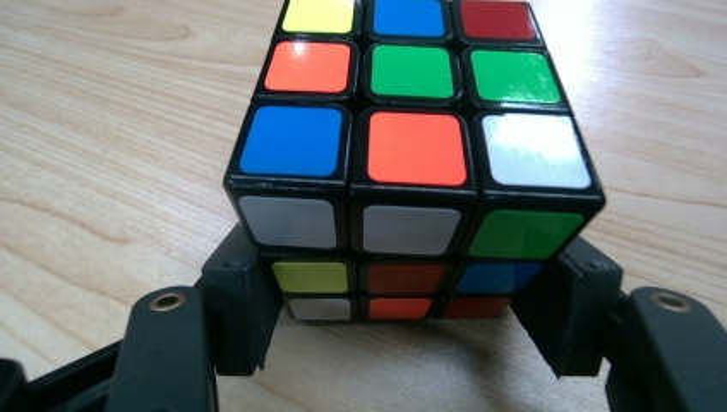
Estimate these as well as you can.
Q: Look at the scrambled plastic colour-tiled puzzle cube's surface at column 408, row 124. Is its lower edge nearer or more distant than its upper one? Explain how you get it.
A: Normal (right, down, forward): x=0.01, y=-0.48, z=-0.88
Result: Nearer.
